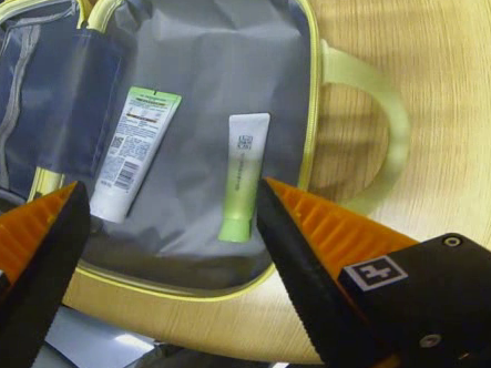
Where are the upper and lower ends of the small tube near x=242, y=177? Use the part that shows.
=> x=250, y=112 and x=232, y=242
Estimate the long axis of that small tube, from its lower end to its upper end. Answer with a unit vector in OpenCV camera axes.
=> x=0.09, y=-0.99, z=0.05
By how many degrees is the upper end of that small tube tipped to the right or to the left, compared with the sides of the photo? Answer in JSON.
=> {"direction": "right", "degrees": 8}
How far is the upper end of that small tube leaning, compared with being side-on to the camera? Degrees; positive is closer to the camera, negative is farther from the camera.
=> -4
